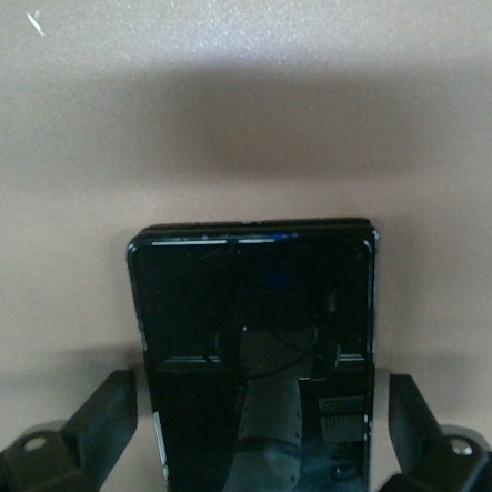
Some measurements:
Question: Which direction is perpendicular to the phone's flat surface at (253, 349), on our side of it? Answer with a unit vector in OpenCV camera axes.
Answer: [-0.10, 0.34, -0.94]

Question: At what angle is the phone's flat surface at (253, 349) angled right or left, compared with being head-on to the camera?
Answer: 5° left.

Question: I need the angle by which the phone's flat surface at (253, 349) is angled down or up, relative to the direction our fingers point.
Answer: 11° down.

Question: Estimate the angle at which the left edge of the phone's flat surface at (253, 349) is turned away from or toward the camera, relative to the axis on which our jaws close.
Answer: 0°.

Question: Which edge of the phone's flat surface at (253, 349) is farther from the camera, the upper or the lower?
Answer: The lower edge.

